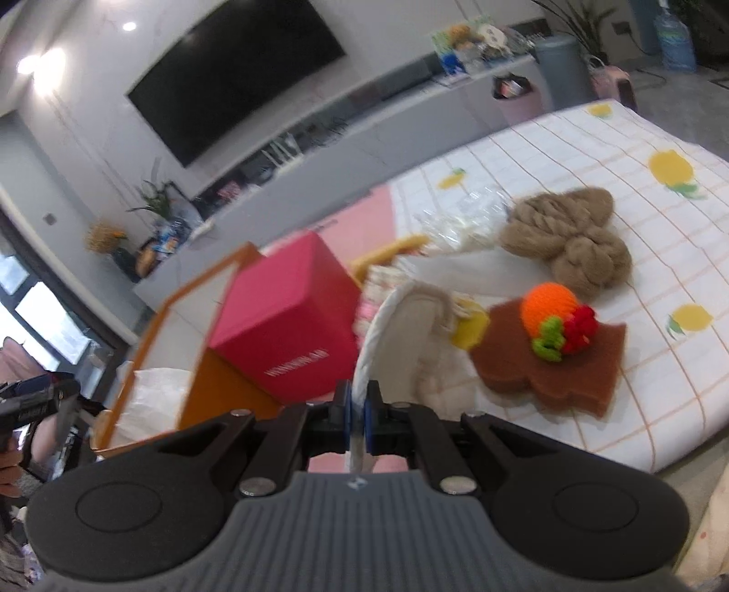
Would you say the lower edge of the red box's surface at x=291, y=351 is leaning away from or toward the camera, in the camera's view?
away from the camera

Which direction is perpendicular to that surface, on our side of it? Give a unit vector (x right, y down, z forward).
[0.07, 0.64, -0.77]

